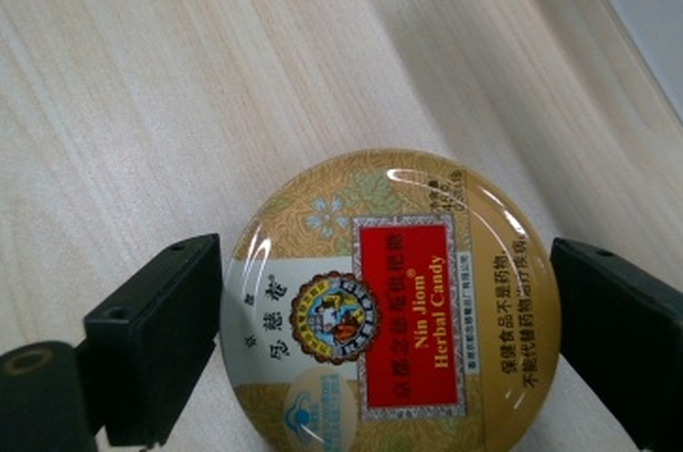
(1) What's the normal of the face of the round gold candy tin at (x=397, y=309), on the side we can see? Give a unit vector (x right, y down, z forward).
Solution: x=0.02, y=-0.12, z=-0.99
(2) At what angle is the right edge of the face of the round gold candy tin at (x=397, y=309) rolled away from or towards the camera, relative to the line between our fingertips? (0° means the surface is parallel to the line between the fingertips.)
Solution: away from the camera by 1°
